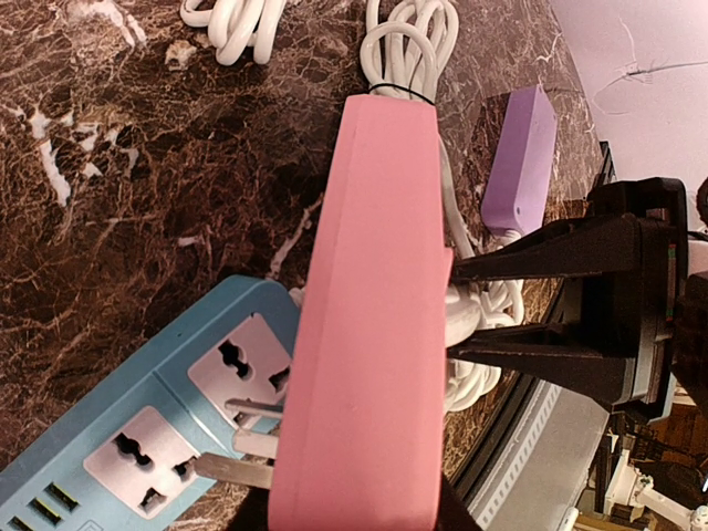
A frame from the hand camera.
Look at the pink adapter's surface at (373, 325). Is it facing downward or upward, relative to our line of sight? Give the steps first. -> Normal (right, down, forward): [0.00, -0.53, -0.85]
Result: Up.
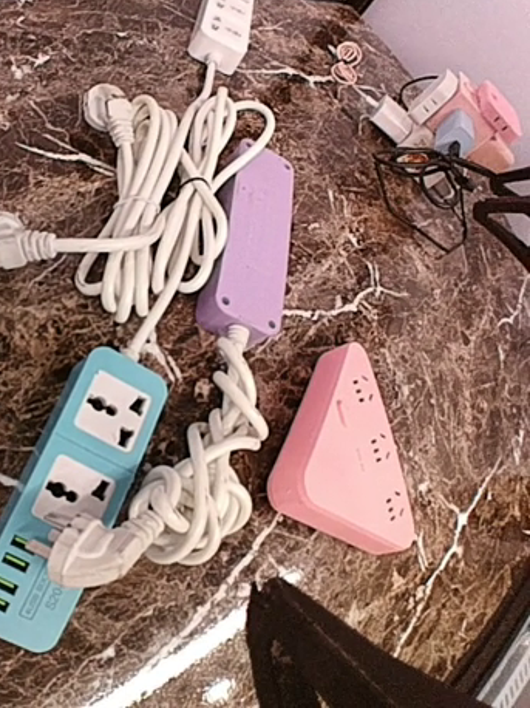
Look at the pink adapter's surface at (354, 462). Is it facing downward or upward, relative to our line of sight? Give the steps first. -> Normal (right, down, forward): [0.70, -0.33, -0.63]
Result: Up.
